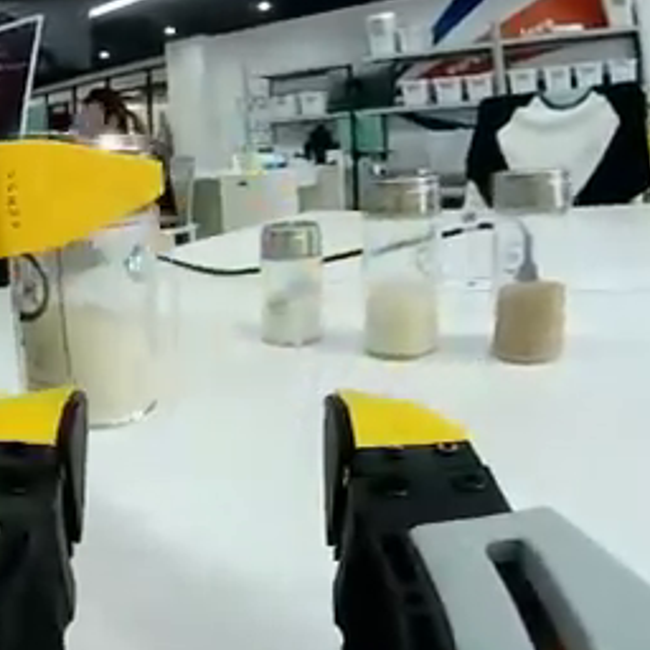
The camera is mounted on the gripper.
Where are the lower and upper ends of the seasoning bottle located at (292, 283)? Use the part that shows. (291, 344) and (292, 222)
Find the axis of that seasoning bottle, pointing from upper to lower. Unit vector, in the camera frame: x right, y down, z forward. [-0.01, 0.96, 0.29]
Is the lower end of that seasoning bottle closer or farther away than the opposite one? farther away
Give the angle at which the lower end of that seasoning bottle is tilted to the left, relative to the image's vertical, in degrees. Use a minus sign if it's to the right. 0
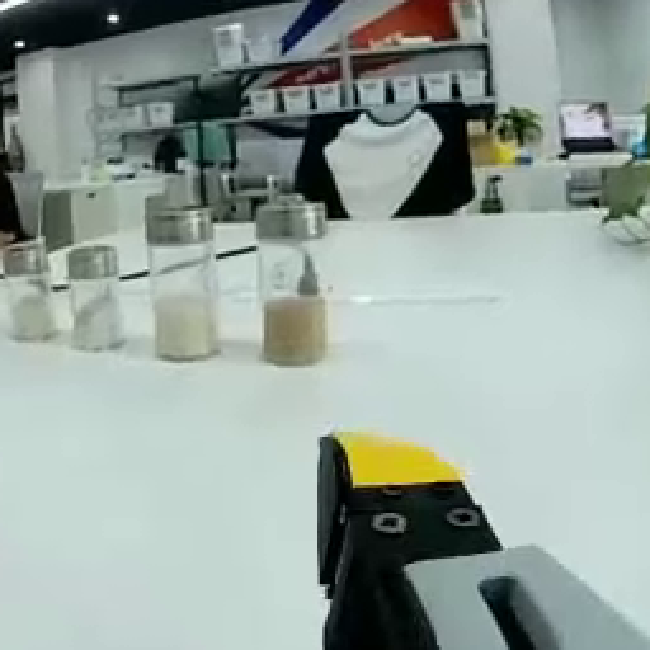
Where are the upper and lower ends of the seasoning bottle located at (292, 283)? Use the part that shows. (285, 201) and (297, 365)
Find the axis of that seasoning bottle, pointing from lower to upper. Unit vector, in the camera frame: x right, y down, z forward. [-0.06, -0.95, -0.32]
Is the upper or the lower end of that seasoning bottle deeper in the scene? the lower end
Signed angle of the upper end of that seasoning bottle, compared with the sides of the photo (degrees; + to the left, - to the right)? 4
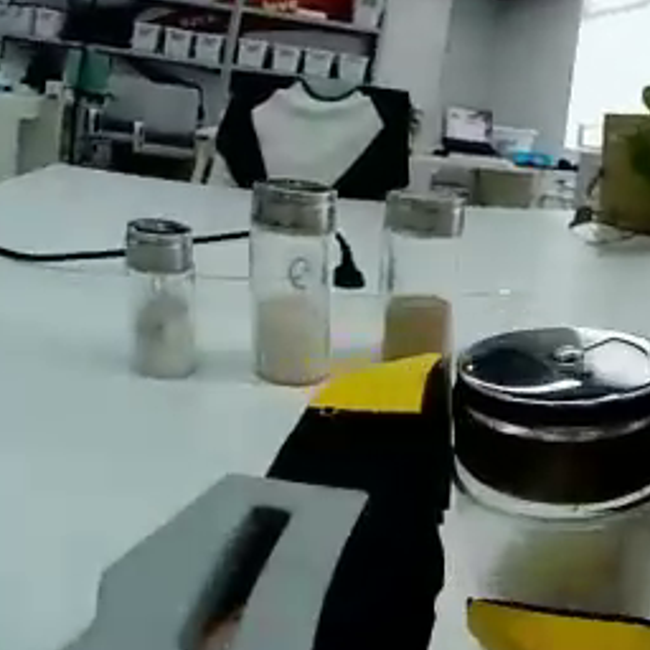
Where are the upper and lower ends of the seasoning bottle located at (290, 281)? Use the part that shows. (295, 179) and (291, 383)
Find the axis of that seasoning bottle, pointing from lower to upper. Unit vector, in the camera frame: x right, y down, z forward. [0.04, -0.93, -0.36]
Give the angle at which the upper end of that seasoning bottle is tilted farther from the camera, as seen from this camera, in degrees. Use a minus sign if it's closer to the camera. -18
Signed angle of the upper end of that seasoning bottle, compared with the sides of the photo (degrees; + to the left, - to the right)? -1
